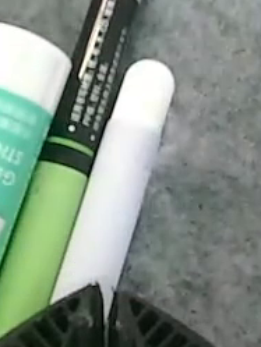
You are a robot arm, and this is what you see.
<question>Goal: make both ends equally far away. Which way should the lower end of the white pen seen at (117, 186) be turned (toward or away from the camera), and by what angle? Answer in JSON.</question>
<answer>{"turn": "away", "degrees": 7}</answer>
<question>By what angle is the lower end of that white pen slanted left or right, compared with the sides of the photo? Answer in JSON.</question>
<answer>{"direction": "left", "degrees": 17}</answer>
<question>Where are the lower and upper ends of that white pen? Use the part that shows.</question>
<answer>(79, 309) and (155, 61)</answer>
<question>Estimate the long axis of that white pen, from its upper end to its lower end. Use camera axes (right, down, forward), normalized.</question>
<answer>[-0.29, 0.95, -0.15]</answer>
